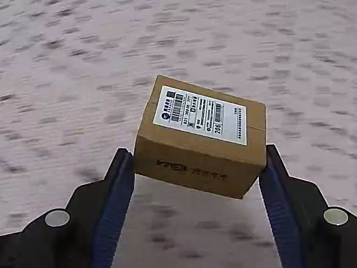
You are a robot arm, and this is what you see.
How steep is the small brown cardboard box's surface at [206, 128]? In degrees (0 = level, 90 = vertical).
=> 2 degrees
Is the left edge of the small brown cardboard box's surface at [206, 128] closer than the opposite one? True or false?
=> true
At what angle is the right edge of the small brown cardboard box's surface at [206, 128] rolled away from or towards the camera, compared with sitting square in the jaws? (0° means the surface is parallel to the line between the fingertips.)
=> 9 degrees away
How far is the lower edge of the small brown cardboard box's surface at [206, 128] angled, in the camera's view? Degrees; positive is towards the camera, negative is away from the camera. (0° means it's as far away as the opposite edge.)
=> 35
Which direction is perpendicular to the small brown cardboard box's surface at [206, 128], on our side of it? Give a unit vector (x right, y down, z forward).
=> [0.13, -0.54, -0.83]
